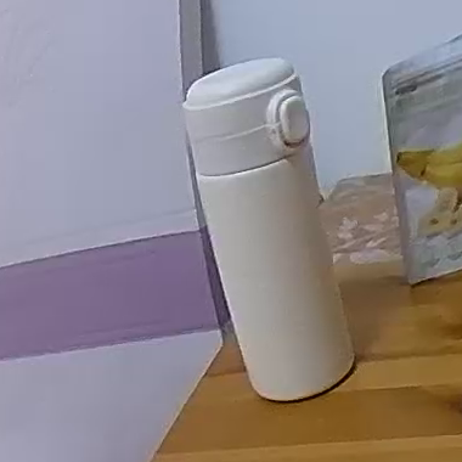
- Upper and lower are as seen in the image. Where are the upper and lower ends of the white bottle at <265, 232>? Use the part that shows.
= <239, 64> and <302, 398>
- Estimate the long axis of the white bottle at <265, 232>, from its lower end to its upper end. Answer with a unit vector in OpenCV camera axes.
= x=-0.22, y=-0.91, z=-0.35
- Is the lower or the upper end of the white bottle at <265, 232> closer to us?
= the upper end
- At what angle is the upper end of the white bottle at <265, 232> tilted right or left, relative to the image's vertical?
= left by 11°
